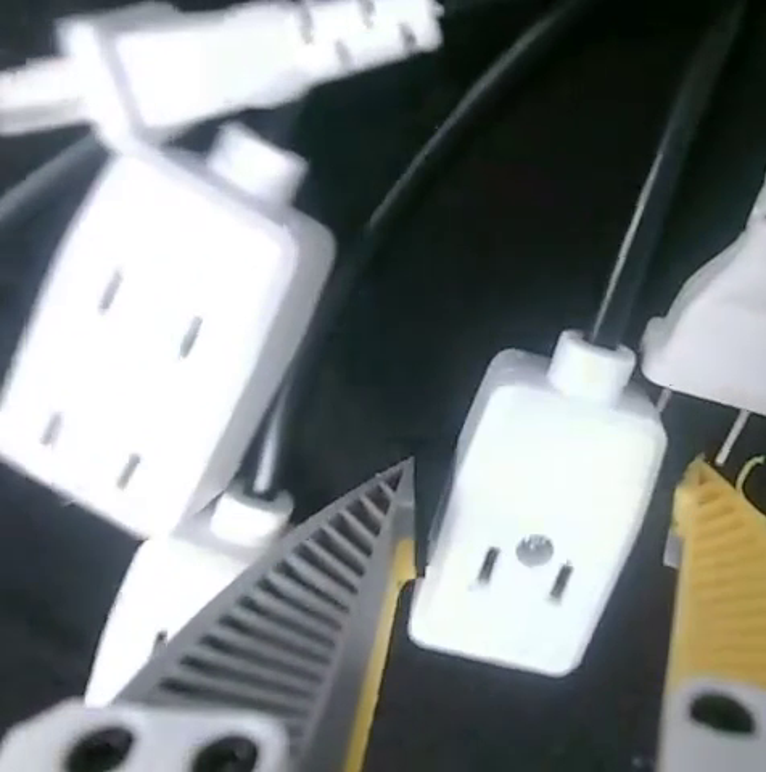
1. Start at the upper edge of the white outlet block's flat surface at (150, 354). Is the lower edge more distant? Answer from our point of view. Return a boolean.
True
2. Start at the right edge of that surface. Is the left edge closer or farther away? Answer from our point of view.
Farther away.
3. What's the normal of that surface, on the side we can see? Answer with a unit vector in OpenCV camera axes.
(-0.13, 0.36, -0.92)
